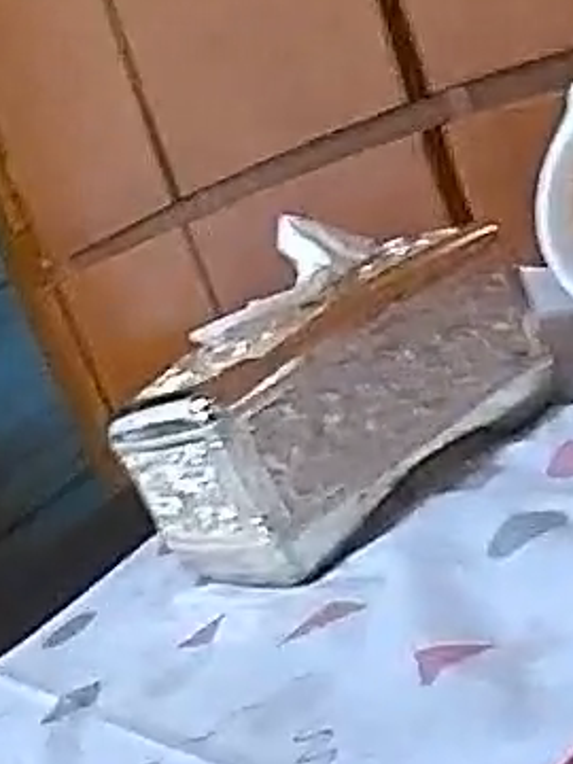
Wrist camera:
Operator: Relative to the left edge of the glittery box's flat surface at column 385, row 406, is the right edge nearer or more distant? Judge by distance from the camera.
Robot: more distant
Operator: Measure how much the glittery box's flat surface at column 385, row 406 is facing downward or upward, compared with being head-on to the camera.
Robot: upward by 1°
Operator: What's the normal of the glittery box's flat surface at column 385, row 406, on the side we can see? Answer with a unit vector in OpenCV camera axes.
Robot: [0.46, -0.05, -0.89]
